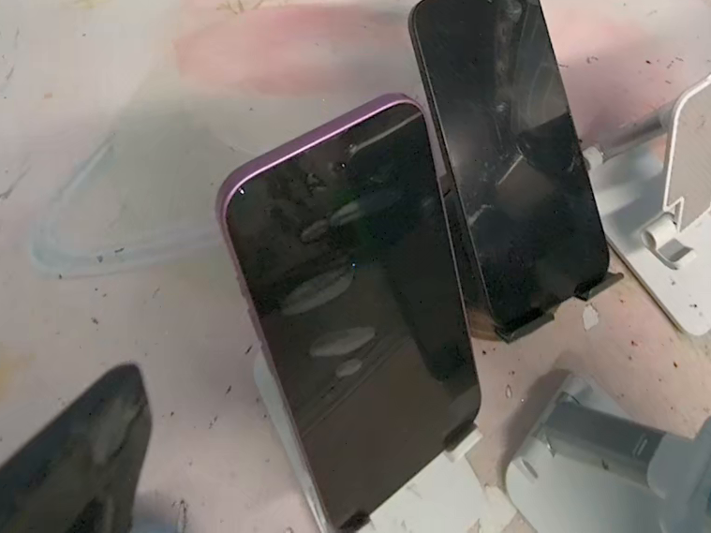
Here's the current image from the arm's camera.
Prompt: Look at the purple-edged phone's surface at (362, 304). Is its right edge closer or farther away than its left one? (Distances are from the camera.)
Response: Farther away

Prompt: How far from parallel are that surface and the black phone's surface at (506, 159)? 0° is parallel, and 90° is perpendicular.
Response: 26°

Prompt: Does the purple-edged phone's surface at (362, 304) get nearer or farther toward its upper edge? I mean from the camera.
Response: Nearer

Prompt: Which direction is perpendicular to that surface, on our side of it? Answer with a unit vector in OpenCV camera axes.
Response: [0.45, 0.48, -0.75]

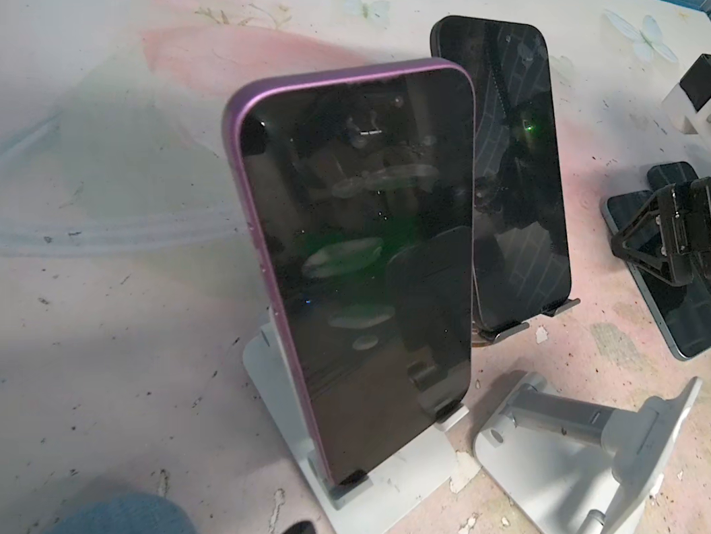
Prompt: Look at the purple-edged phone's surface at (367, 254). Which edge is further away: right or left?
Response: The right edge

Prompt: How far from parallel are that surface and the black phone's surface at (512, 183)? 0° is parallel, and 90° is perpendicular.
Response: 26°

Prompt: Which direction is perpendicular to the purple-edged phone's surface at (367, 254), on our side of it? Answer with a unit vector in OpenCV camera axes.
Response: [0.48, 0.44, -0.75]

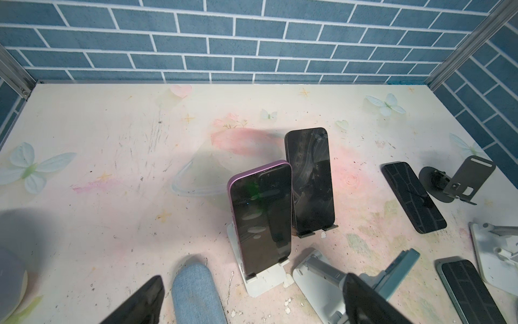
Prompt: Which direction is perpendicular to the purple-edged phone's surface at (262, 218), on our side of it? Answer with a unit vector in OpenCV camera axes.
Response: [0.43, 0.38, -0.82]

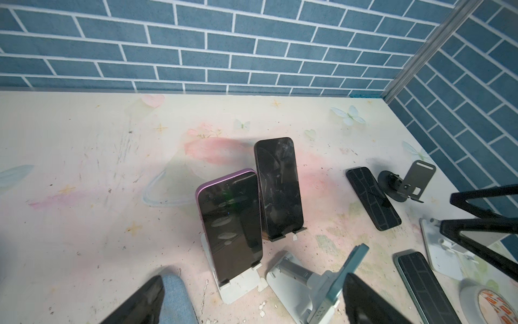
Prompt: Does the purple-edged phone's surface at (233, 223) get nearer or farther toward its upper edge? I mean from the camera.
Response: Nearer

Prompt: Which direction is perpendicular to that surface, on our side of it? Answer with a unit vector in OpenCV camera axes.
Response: [0.52, 0.34, -0.78]

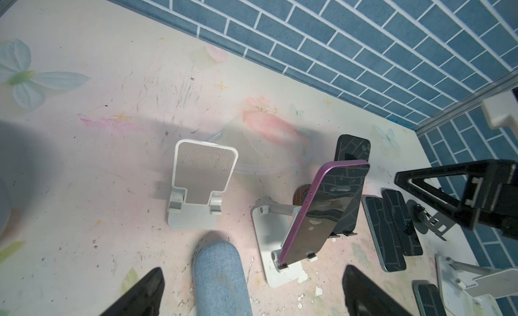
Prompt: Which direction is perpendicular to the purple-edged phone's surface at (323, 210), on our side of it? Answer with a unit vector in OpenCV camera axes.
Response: [0.43, 0.52, -0.74]

